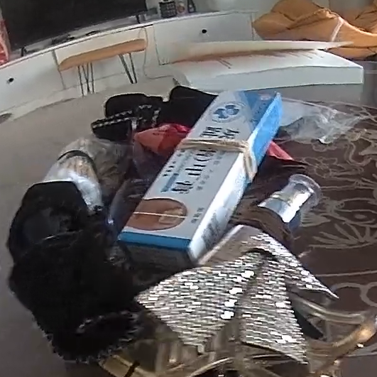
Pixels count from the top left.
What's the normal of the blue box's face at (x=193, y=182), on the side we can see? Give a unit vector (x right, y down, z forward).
x=-0.24, y=-0.74, z=-0.63
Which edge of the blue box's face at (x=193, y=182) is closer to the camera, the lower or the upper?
The lower edge.
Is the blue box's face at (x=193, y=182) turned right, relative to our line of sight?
No.
